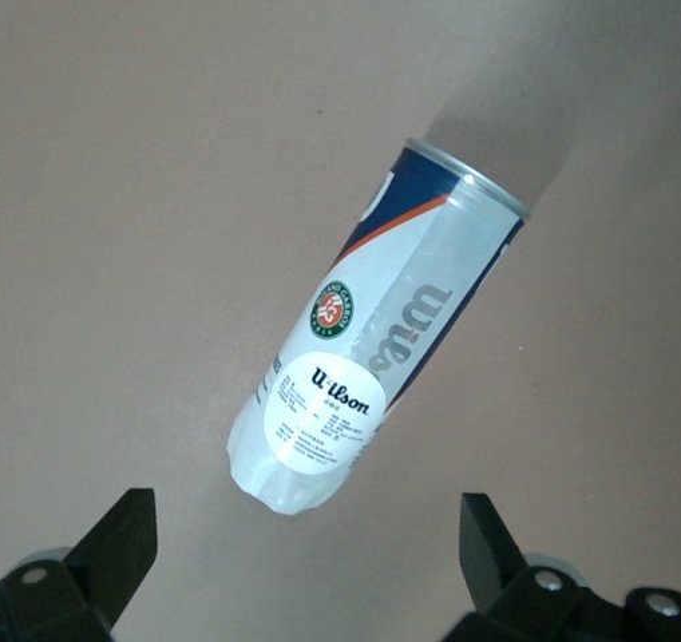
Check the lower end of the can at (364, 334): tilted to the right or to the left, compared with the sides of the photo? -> To the left
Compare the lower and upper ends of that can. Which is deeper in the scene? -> The lower end
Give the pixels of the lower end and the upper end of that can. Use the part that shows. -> (259, 500) and (469, 166)
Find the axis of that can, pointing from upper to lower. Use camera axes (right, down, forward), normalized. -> (-0.50, 0.83, 0.25)
